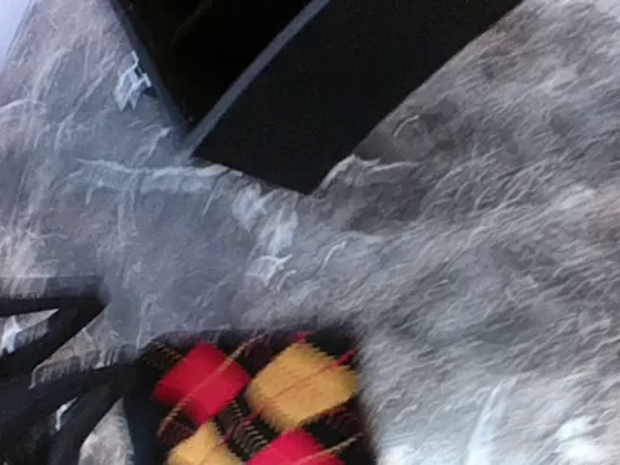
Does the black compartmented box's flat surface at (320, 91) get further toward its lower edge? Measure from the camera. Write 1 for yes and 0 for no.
1
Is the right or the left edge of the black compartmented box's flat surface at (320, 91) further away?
Right
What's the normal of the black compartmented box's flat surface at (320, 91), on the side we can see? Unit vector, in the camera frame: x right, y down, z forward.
[0.51, 0.71, -0.49]
